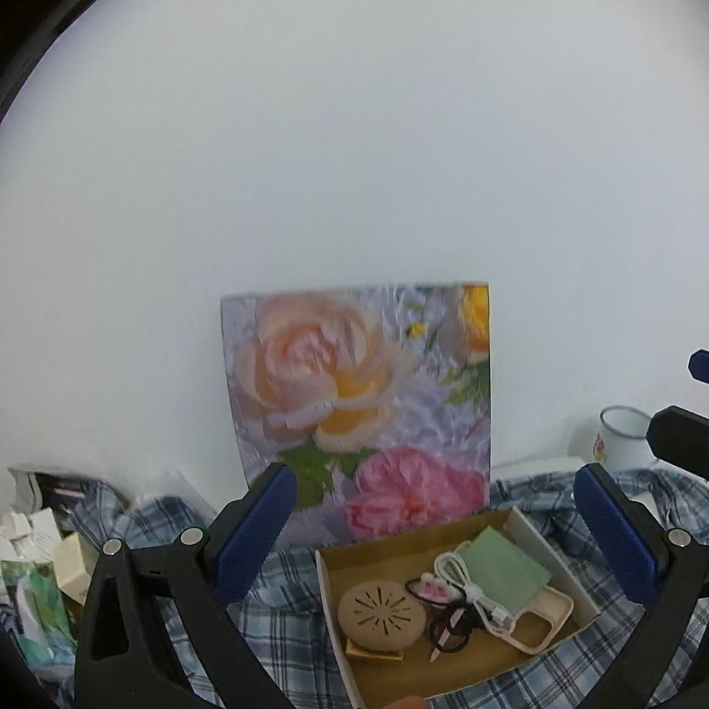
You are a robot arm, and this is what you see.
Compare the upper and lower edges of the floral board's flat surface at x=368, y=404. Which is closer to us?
upper

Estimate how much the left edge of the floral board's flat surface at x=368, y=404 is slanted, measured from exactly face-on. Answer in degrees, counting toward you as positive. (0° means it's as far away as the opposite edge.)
7

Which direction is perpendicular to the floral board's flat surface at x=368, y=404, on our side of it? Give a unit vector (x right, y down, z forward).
x=0.07, y=0.08, z=-0.99

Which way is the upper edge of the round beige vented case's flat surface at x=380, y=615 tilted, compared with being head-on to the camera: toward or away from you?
away

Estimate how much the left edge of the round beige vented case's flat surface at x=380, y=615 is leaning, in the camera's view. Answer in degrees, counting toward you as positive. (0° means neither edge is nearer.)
0

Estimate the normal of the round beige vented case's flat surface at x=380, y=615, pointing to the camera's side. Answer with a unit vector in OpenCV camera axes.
x=0.02, y=-0.93, z=-0.36

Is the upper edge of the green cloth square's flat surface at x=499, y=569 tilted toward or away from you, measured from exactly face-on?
away

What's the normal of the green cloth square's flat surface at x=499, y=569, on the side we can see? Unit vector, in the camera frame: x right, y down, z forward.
x=-0.37, y=-0.81, z=-0.45

